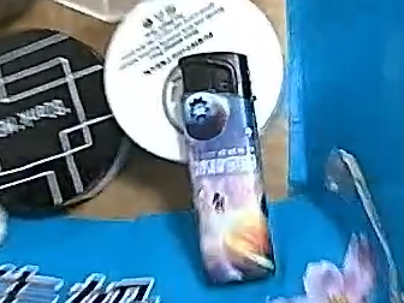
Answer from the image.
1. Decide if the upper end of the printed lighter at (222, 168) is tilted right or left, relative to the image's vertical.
left
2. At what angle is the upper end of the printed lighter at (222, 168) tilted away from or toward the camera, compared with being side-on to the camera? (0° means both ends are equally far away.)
away from the camera by 4°
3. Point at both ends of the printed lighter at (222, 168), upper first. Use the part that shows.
(203, 53) and (241, 283)
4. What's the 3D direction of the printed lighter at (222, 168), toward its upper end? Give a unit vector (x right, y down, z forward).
[-0.16, -0.98, 0.09]
